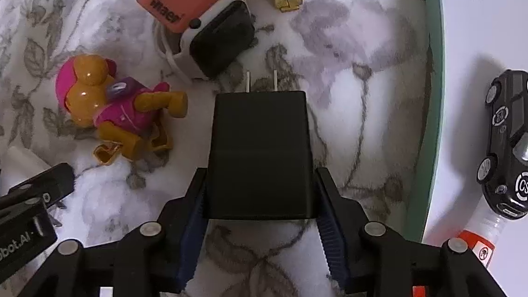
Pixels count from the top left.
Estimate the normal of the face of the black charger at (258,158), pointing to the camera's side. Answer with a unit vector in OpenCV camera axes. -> (-0.07, -0.30, -0.95)
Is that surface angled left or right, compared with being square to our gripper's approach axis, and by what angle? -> 7° left
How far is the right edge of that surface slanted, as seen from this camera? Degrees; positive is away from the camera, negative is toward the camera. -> -5
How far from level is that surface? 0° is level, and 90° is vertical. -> 11°
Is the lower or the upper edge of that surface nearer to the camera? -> The lower edge
